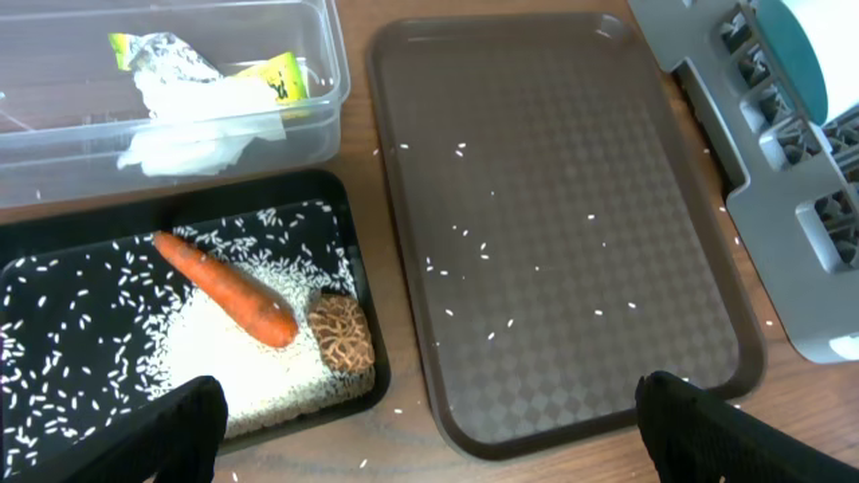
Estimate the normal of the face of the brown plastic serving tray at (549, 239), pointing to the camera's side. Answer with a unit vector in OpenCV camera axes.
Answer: (0.14, -0.31, -0.94)
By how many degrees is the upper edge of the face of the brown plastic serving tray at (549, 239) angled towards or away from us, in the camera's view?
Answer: 20° away from us
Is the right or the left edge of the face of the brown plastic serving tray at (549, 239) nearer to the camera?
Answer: The left edge
